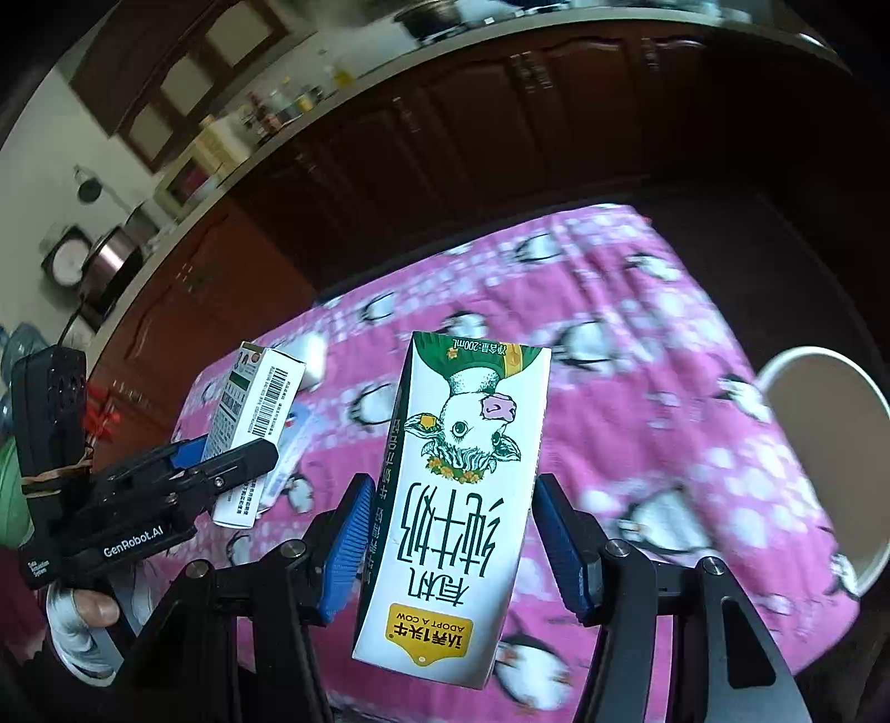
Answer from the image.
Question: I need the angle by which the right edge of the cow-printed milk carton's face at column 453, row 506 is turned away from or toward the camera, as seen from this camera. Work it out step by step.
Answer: Normal (right, down, forward): x=-0.09, y=-0.40, z=-0.91
Result: 4 degrees toward

